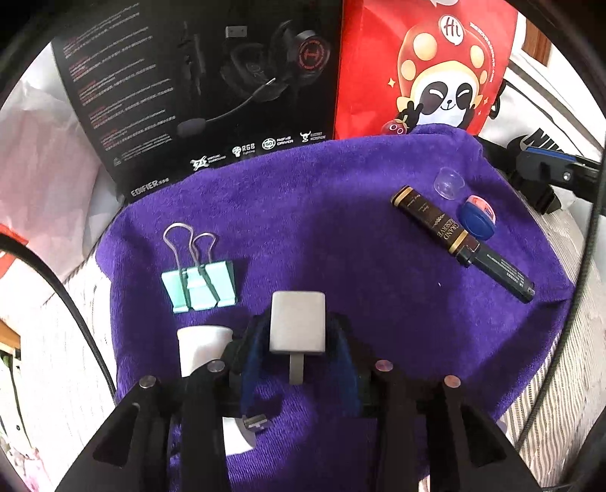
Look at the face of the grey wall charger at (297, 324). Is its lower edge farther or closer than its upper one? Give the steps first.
Normal (right, down, forward): [0.01, -0.46, -0.89]
Result: Closer

